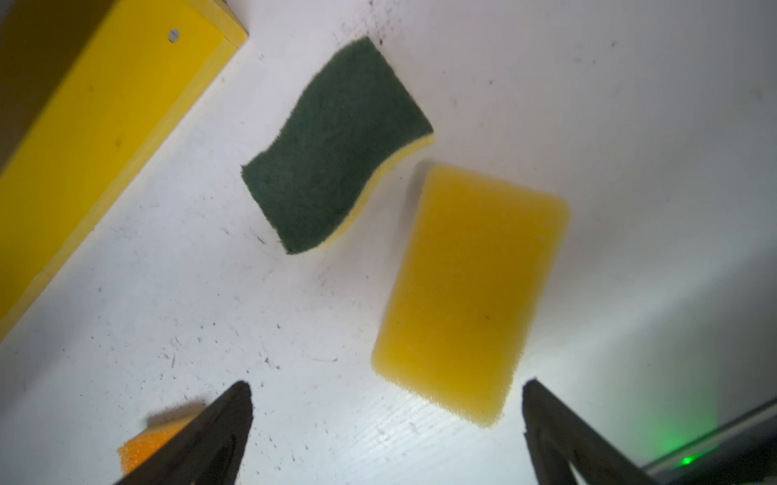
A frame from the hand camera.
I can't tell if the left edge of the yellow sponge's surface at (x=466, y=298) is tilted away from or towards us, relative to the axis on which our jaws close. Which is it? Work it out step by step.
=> Normal (right, down, forward): x=-0.26, y=0.02, z=-0.97
Line between the fingertips: x=1.00, y=0.00, z=0.01
Result: Away
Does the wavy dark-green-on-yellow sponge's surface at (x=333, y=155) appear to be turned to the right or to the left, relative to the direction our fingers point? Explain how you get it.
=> Normal (right, down, forward): x=-0.25, y=0.03, z=-0.97
Fingers: x=-0.01, y=-0.46, z=0.89
Result: Left
